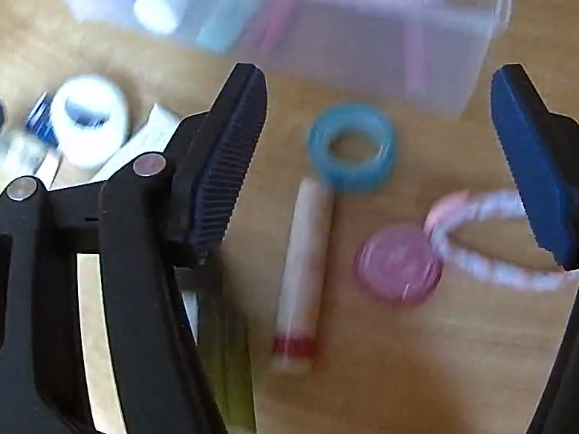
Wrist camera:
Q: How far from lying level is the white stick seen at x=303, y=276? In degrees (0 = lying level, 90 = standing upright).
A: 0 deg
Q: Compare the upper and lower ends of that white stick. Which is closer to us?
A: the lower end
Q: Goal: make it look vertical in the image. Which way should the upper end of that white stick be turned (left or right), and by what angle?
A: turn it left by 7 deg
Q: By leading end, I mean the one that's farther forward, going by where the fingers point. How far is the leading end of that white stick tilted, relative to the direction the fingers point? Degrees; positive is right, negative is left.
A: 3
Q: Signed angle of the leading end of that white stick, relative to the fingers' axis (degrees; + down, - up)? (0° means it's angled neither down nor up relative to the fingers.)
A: -24
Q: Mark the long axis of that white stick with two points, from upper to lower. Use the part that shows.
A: x=316, y=177 and x=292, y=373
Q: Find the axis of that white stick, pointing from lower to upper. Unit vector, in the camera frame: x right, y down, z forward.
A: [0.16, -0.94, 0.30]
